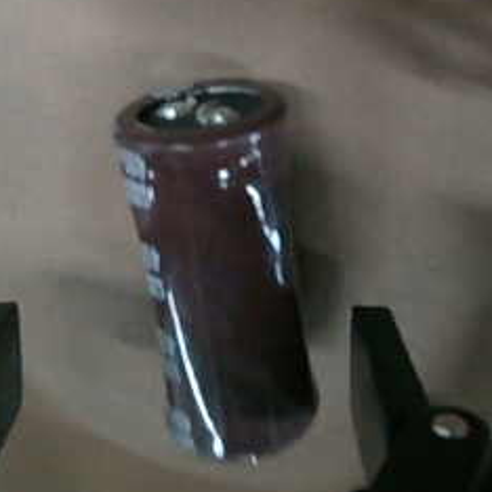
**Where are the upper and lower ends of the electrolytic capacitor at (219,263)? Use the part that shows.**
(188,84) and (253,459)

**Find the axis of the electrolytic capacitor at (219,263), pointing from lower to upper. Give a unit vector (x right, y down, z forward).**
[-0.15, -0.88, -0.45]

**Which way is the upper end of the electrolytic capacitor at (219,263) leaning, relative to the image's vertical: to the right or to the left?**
left

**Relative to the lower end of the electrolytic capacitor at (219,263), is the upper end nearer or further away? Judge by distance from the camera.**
nearer

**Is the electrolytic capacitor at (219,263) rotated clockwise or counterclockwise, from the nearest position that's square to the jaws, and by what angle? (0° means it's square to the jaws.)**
8 degrees CCW

